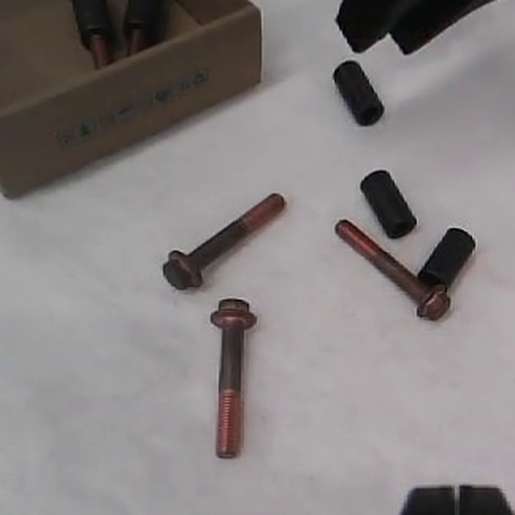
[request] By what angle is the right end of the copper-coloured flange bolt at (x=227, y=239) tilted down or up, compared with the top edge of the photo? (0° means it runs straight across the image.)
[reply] up by 35°
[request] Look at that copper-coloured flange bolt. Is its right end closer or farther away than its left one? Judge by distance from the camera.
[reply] farther away
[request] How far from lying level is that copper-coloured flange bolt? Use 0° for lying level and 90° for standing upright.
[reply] 8°
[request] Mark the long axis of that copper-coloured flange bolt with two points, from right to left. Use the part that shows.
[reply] (x=284, y=199) and (x=167, y=281)
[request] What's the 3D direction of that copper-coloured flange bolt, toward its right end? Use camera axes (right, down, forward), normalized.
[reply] (0.69, -0.53, 0.50)
